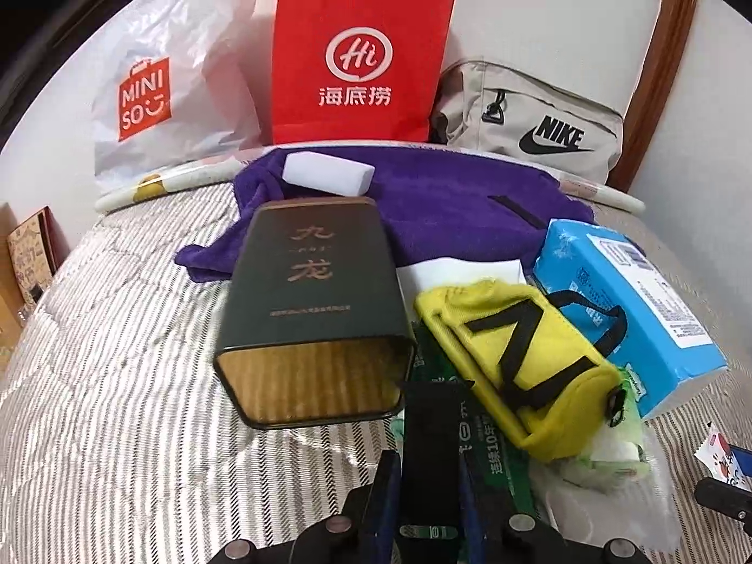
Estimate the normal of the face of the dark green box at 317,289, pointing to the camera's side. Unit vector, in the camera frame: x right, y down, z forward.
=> (0.06, -0.78, -0.63)
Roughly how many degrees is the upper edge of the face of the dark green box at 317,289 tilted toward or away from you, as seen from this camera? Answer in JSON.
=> {"direction": "away", "degrees": 50}
